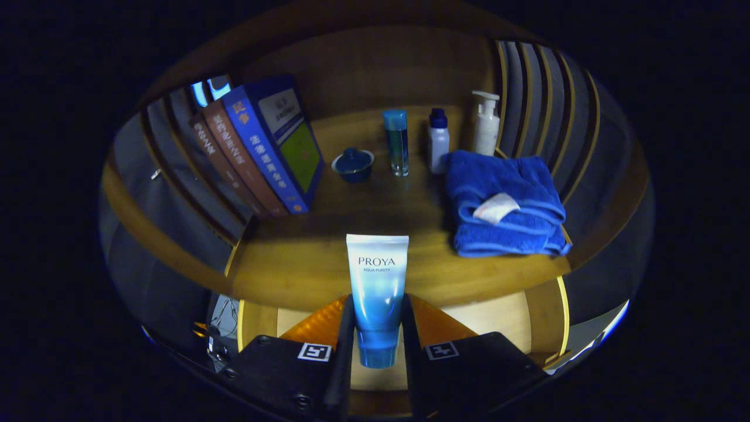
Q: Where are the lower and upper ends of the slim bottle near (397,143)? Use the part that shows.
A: (399,177) and (394,110)
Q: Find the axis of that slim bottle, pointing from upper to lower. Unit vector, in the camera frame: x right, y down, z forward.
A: (0.13, 0.62, 0.78)
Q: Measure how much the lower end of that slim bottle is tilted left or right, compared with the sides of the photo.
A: right by 4°
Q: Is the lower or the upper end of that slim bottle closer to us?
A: the upper end
